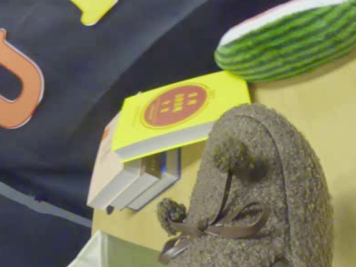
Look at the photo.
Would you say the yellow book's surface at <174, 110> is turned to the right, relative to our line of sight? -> No.
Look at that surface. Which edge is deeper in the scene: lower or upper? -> The upper edge.
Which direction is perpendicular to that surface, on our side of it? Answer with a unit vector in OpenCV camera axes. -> (-0.33, -0.70, -0.63)
